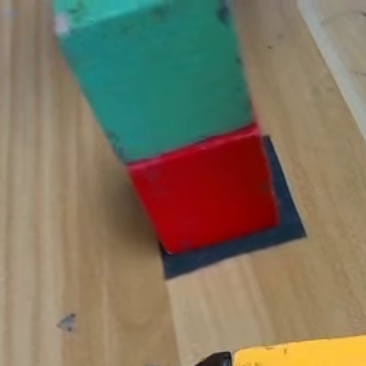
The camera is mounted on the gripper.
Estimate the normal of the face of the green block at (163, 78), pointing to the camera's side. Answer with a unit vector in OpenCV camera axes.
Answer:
[0.13, 0.64, -0.75]
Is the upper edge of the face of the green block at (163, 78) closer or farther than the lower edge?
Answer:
Closer.
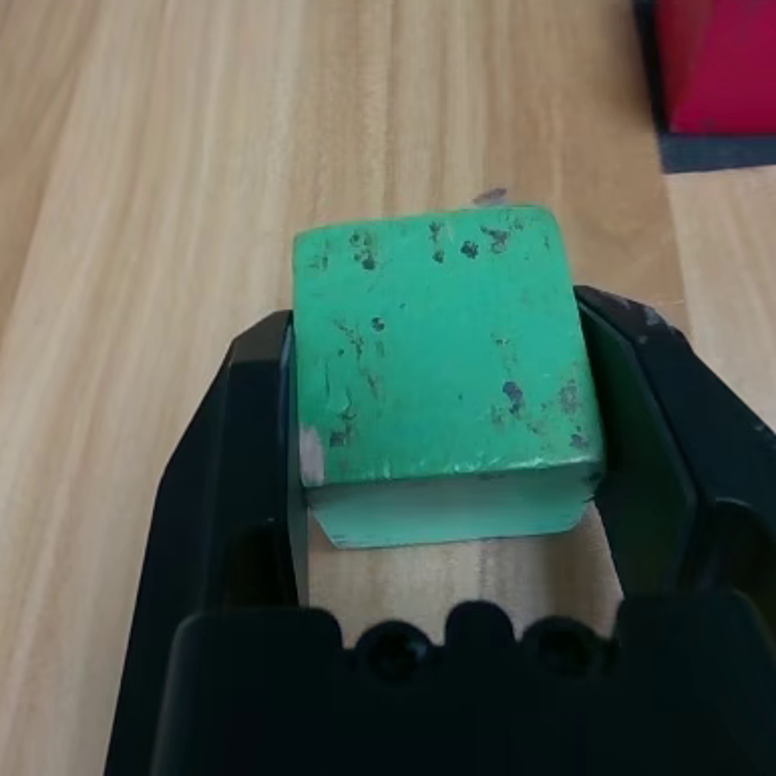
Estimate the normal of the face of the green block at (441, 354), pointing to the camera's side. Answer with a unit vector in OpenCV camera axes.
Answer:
[-0.07, -0.38, -0.92]
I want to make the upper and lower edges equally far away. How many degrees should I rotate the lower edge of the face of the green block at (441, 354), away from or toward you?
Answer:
Turn it 24 degrees away from me.
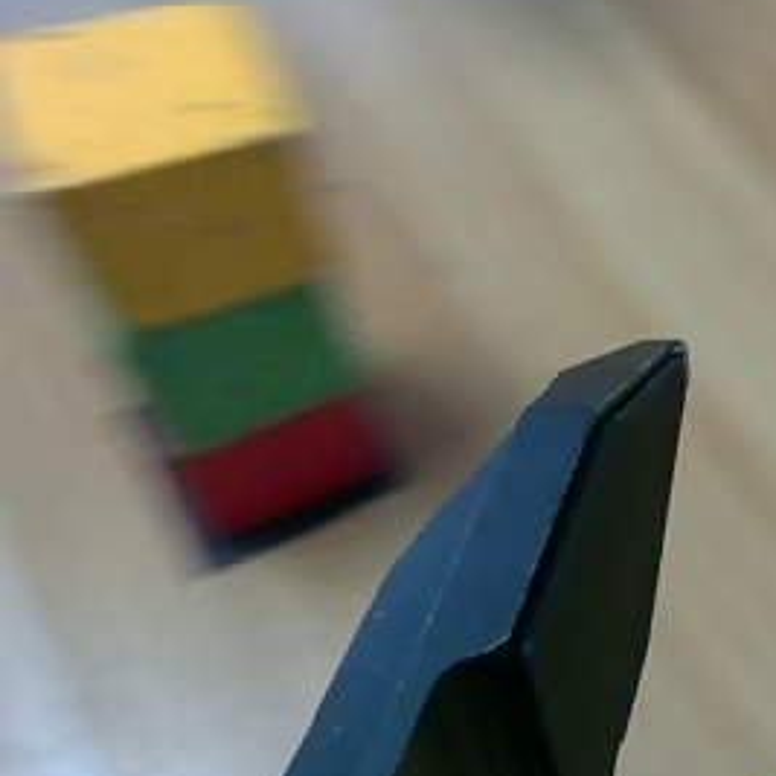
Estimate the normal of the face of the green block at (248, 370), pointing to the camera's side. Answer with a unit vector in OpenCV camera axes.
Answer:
[0.31, 0.70, -0.64]
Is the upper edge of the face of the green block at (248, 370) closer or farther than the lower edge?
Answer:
Closer.
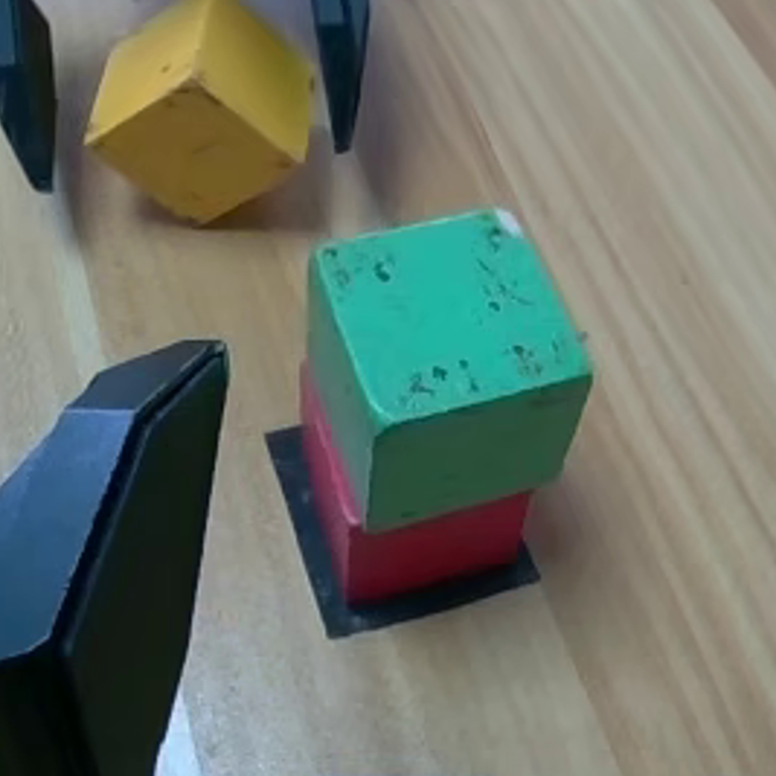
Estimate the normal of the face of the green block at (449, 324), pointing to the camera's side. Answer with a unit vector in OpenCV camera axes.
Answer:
[0.01, -0.53, -0.85]
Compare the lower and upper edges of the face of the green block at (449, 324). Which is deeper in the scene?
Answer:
Upper.
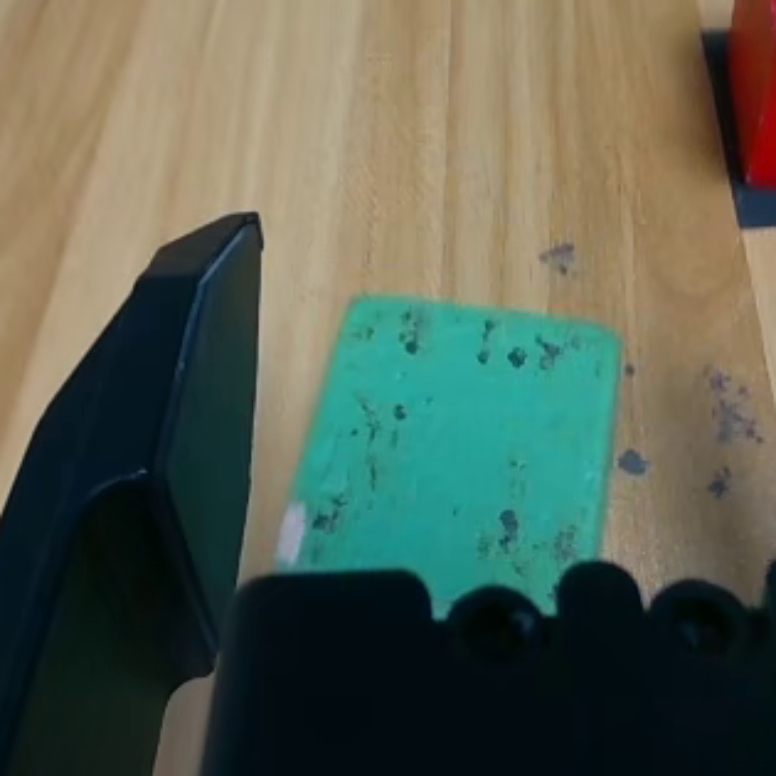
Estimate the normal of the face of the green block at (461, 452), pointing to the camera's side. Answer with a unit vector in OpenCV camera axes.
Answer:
[-0.14, -0.43, -0.89]
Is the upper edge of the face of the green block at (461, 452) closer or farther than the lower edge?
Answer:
Farther.
